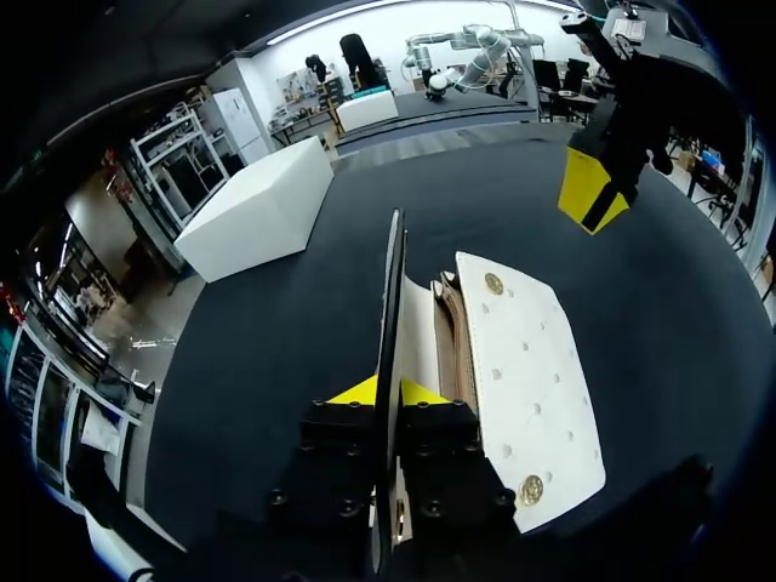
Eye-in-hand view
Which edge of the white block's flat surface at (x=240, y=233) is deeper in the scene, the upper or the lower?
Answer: the lower edge
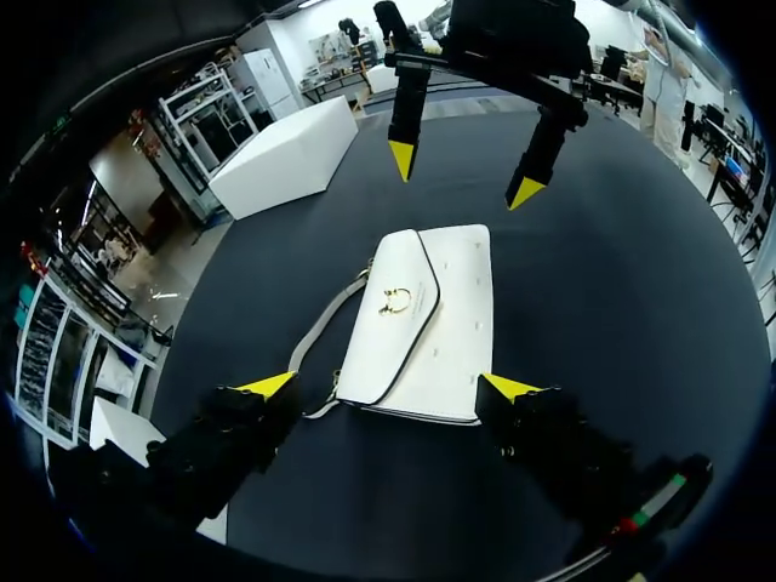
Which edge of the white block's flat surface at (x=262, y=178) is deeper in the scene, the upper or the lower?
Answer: the lower edge
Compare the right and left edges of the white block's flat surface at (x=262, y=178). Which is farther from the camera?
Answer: the left edge
